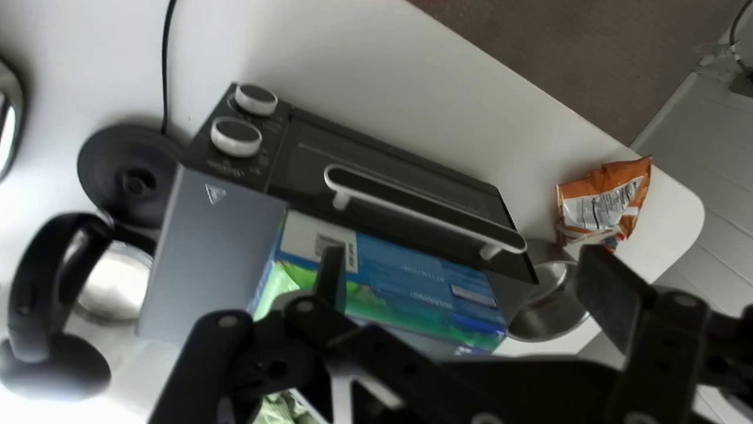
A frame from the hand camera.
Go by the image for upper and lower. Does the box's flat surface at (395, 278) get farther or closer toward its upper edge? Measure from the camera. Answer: farther
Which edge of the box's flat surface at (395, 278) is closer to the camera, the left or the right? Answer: left
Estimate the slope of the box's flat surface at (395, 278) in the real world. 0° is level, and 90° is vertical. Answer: 87 degrees
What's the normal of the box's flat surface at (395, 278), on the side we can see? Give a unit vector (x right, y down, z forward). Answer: (0.39, -0.79, -0.47)
